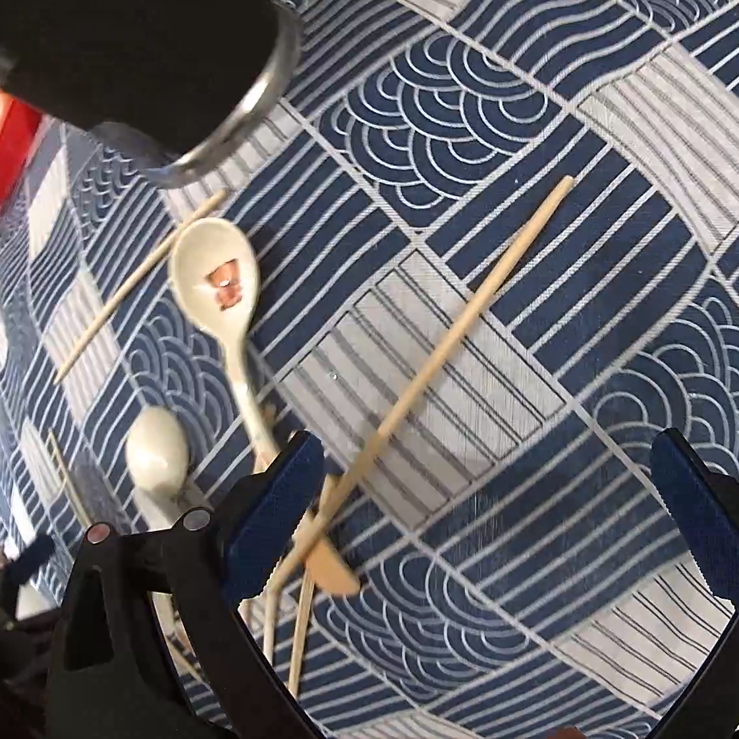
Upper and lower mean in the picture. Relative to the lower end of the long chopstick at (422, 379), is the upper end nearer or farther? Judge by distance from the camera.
Nearer
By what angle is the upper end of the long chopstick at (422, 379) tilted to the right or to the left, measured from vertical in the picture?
36° to the right
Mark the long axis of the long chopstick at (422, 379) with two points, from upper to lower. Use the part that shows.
(570, 176) and (280, 581)
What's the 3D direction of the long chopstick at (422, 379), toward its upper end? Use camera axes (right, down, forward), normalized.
(0.55, -0.80, -0.25)
